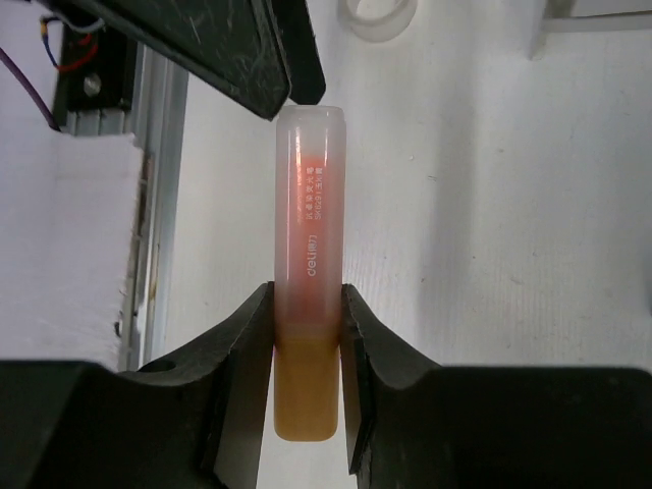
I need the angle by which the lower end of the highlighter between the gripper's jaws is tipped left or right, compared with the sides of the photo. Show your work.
Ends: lower x=306, y=440; upper x=312, y=106
Result: Left by 1°
